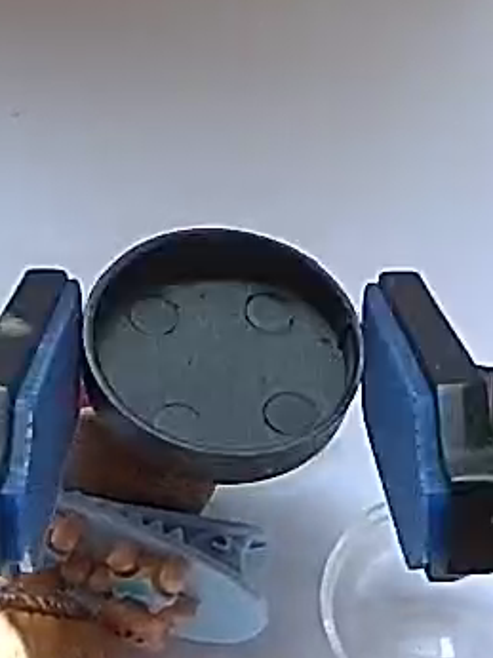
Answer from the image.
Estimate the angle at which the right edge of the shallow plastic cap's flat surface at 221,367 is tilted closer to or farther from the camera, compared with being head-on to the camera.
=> 2 degrees farther
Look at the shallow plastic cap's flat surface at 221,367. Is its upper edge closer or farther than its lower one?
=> farther
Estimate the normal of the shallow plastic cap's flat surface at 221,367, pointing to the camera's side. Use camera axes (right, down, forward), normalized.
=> x=0.05, y=-0.46, z=-0.88
